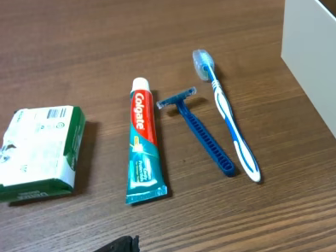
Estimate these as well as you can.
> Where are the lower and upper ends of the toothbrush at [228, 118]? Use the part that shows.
[257, 182] and [198, 49]
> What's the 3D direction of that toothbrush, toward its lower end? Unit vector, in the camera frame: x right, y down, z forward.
[0.19, 0.73, -0.66]
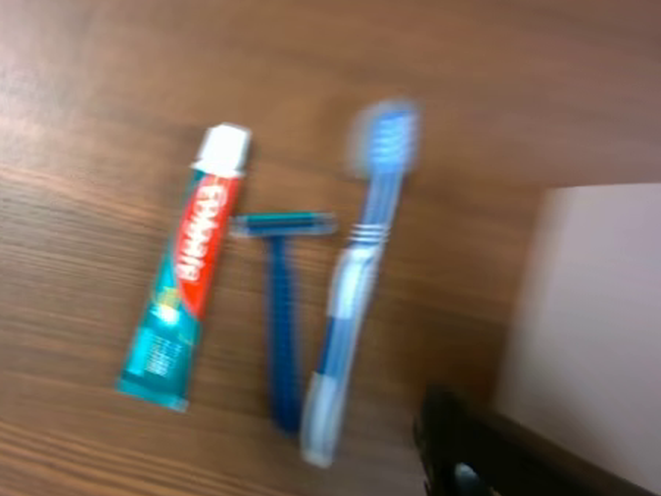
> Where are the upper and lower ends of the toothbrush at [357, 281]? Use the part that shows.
[402, 100] and [310, 463]
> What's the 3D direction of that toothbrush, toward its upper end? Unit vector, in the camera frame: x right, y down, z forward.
[0.24, -0.97, -0.02]
